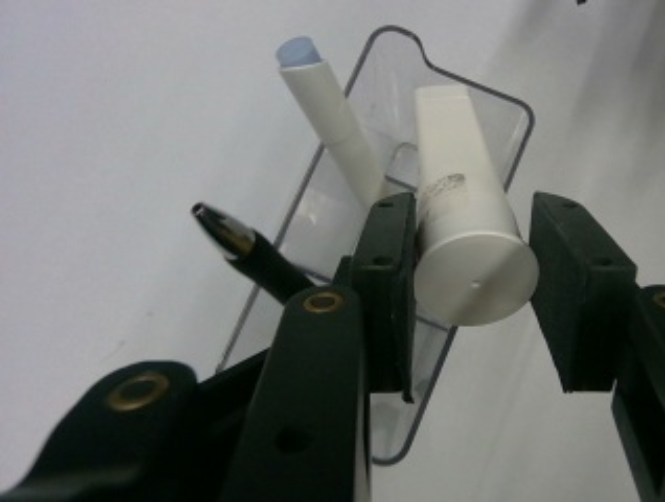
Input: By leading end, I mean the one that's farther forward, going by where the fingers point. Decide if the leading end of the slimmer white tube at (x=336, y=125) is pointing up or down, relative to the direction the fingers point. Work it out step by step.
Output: Ends: lower (x=379, y=200); upper (x=287, y=41)
Axis, upper to lower (right, down, forward): [0.42, 0.51, 0.75]
Fingers: [0.23, -0.30, 0.93]
Result: Down
